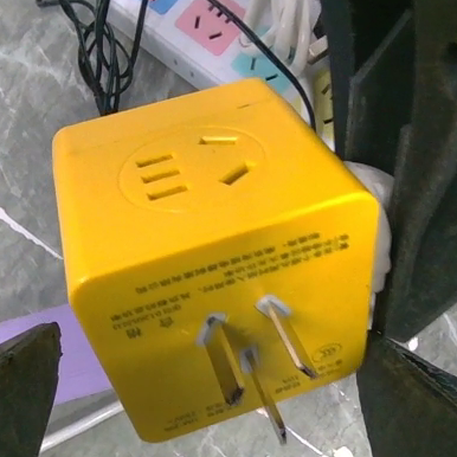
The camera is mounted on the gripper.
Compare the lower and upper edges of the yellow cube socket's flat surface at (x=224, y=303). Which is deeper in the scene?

lower

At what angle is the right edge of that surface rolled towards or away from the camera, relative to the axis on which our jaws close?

18 deg away

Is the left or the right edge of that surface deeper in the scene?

right

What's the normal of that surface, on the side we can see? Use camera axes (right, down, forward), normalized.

[0.30, 0.57, -0.76]

